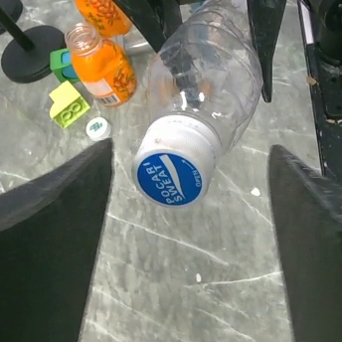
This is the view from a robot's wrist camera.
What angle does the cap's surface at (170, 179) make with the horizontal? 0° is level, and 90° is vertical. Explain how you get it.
Normal (right, down, forward): [-0.26, 0.63, -0.73]
Up: [-0.29, -0.39, -0.87]
Result: 62 deg
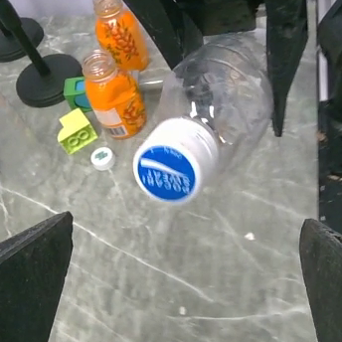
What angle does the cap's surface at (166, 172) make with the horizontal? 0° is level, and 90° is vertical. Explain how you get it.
Normal (right, down, forward): [-0.40, 0.51, -0.76]
Up: [-0.23, -0.55, -0.80]
Result: 65 deg
